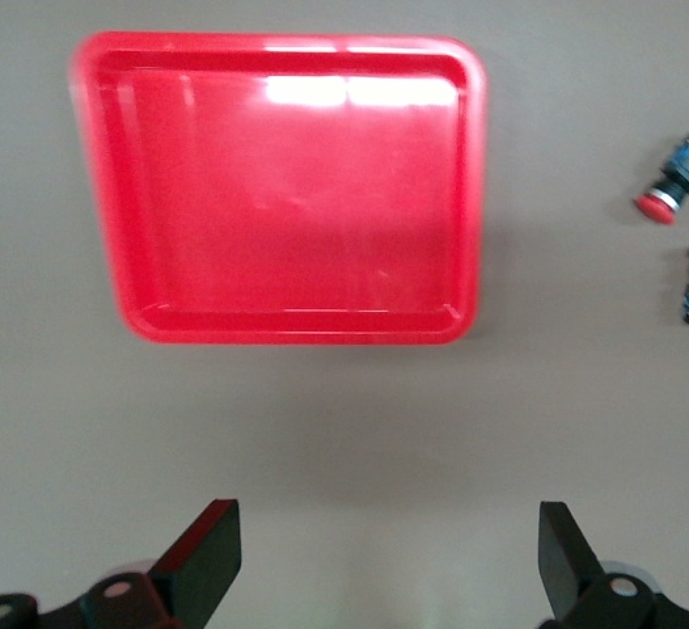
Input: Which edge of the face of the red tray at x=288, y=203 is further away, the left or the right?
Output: left
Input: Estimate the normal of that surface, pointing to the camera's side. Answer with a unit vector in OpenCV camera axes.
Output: x=-0.11, y=0.31, z=-0.94
